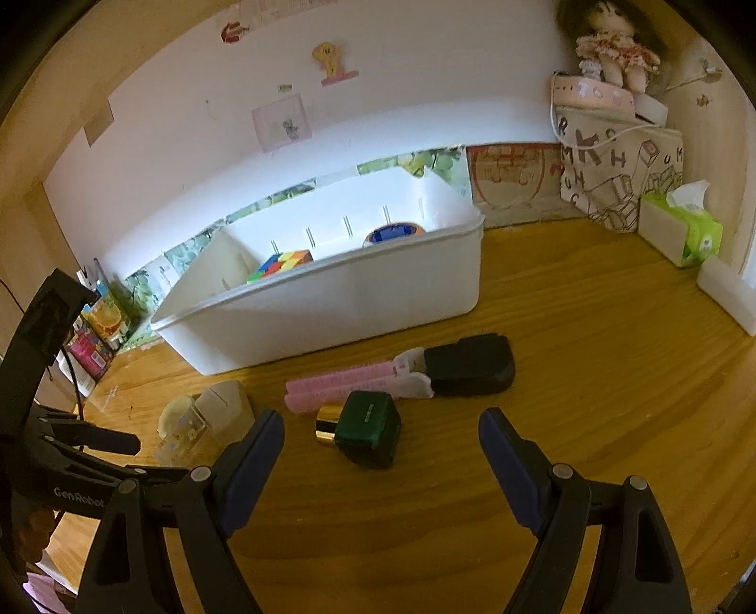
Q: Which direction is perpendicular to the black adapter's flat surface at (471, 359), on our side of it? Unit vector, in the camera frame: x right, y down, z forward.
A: (-0.26, -0.73, -0.64)
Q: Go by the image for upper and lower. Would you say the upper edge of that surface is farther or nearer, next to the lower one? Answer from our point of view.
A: Farther
